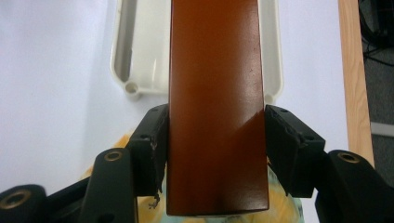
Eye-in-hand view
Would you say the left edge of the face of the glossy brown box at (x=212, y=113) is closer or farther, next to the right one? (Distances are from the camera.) Closer.
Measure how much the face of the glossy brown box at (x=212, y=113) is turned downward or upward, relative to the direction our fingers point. 27 degrees upward.
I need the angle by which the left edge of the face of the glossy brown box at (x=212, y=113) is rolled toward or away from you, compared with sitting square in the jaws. 4 degrees toward me.
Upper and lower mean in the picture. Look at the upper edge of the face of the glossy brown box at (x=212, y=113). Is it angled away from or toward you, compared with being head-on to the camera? Away from me.
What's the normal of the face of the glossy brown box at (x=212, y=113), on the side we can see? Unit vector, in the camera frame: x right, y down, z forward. [0.08, -0.15, -0.99]
